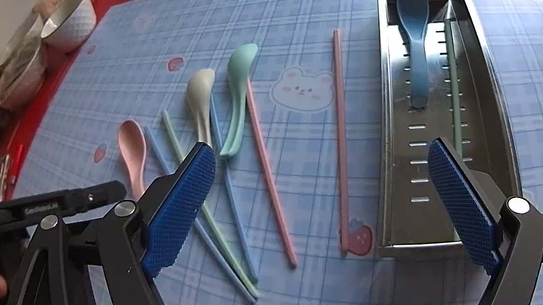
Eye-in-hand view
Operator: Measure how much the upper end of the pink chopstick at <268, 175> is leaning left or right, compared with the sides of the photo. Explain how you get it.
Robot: Ends: upper <246, 80>; lower <295, 267>
Result: 15° left
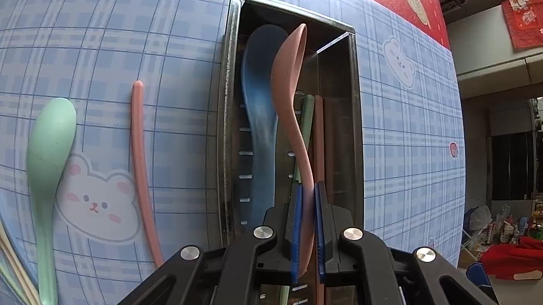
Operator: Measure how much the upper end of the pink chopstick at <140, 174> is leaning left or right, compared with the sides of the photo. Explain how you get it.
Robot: Ends: upper <138, 80>; lower <160, 266>
Result: 7° left
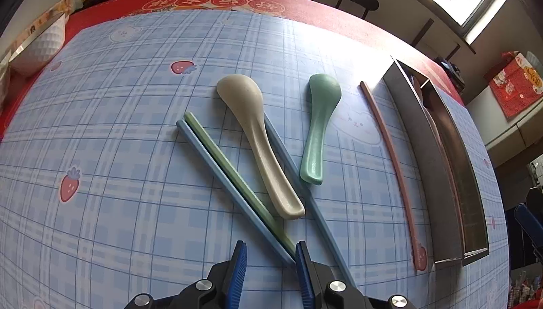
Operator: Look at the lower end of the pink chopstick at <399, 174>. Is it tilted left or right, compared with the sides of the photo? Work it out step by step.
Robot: Ends: lower <418, 272>; upper <361, 81>
Result: right
